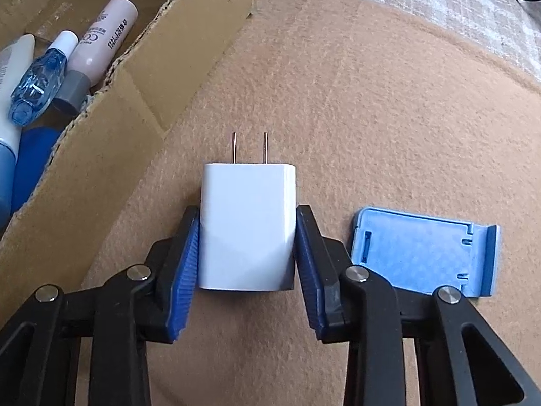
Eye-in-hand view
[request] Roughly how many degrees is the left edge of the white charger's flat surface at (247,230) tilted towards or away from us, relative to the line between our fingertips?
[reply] away by 3°
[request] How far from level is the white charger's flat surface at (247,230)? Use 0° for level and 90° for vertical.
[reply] 6°
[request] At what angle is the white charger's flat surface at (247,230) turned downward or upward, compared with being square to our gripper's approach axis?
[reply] up by 34°
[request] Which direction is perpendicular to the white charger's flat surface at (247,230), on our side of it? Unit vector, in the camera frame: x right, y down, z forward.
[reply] [0.03, -0.11, -0.99]
